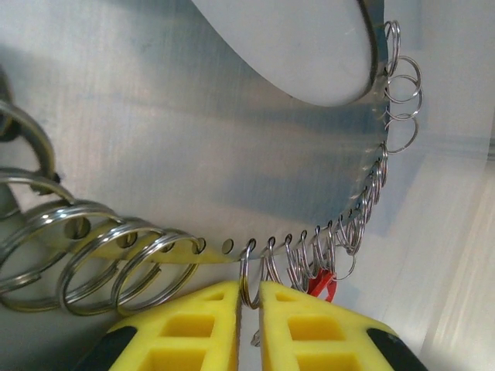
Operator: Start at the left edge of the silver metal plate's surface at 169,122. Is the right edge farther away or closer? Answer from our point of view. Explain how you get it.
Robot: Normal (right, down, forward): [0.72, 0.21, -0.66]
Result: Farther away
